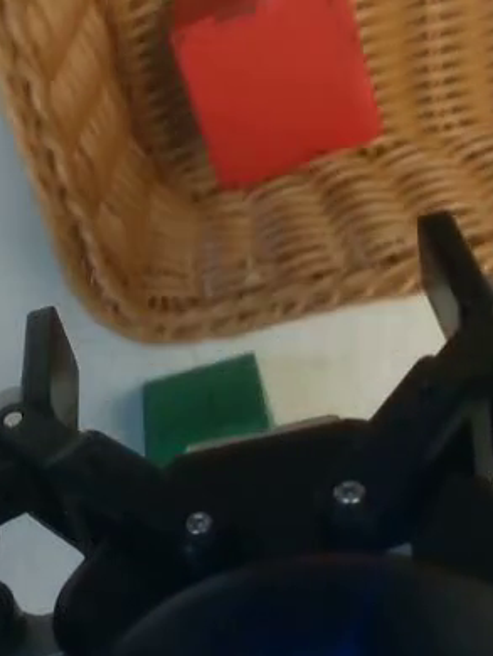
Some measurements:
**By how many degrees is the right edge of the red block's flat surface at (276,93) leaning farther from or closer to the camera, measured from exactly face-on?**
Farther by 6 degrees

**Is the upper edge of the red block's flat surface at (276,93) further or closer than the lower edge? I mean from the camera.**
Closer

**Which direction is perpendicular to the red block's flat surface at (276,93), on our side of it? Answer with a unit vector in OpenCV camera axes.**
(0.07, 0.50, -0.86)

